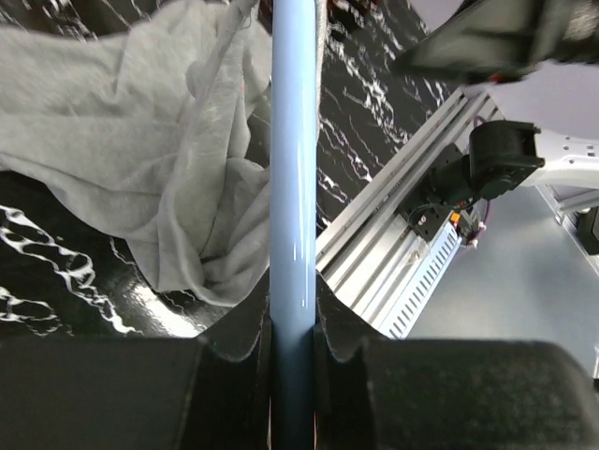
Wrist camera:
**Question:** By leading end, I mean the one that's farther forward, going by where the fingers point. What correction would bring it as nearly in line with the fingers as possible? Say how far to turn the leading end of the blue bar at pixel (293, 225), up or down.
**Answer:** turn it down by 35°

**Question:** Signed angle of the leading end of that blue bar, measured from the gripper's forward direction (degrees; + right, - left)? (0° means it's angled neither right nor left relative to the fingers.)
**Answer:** -1

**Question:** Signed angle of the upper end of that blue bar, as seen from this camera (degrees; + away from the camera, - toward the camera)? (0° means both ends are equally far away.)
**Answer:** 8

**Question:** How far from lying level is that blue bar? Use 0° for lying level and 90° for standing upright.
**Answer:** 11°

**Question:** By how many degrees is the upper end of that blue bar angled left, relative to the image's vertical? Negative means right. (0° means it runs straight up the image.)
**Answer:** 0

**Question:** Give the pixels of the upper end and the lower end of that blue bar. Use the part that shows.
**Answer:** (294, 0) and (292, 449)

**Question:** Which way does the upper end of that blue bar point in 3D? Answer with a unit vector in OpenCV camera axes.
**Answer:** (0.00, -0.99, 0.10)

